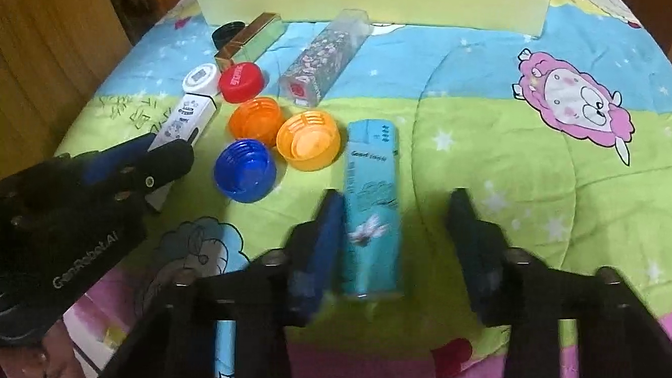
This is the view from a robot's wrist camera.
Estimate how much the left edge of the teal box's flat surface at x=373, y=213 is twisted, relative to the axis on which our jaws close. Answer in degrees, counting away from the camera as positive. -5
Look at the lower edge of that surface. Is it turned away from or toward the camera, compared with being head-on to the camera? toward
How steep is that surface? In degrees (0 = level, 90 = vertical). 7°
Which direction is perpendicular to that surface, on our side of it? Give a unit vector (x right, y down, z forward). (-0.07, -0.48, -0.88)
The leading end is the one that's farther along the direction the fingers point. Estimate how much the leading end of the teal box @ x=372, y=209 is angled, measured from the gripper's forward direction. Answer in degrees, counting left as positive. 6
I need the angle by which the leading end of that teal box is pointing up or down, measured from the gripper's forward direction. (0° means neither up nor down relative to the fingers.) up by 34°
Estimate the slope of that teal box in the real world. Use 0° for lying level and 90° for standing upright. 1°
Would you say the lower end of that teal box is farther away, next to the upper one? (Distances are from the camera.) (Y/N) N
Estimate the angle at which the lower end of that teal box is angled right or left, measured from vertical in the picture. right by 3°
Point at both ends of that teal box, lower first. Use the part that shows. x=377, y=299 and x=369, y=119
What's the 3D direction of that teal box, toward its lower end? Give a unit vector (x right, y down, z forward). (-0.03, 0.88, -0.48)
